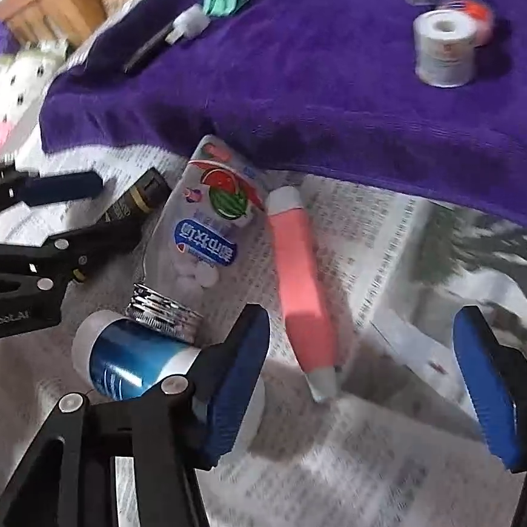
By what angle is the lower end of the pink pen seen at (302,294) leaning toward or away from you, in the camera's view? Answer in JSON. {"direction": "toward", "degrees": 20}
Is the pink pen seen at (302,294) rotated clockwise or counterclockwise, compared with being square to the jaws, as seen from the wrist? CCW
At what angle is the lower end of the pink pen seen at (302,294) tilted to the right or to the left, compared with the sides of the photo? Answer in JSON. {"direction": "right", "degrees": 11}
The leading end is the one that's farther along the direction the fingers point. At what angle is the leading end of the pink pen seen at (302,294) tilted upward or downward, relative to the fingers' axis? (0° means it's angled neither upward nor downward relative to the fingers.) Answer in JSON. {"direction": "up", "degrees": 46}
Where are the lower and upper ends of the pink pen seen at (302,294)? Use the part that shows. (326,400) and (283,187)
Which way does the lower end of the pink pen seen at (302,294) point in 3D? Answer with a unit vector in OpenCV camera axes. [0.13, 0.91, -0.40]
